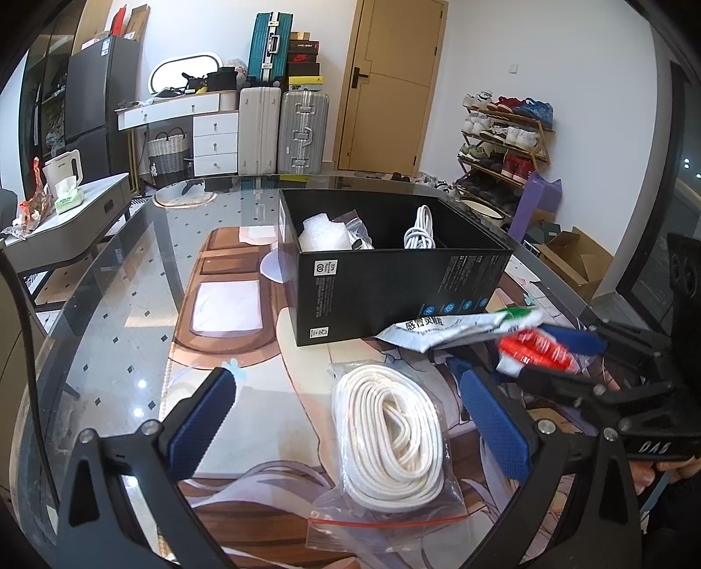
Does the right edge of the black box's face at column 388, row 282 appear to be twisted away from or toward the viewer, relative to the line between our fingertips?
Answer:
away
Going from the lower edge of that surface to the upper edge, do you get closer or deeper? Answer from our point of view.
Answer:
closer
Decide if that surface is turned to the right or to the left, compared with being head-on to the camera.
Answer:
right
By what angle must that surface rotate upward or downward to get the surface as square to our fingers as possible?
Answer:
turn it 24° up
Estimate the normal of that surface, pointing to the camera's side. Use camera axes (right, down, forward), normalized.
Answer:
x=0.32, y=0.59, z=-0.74
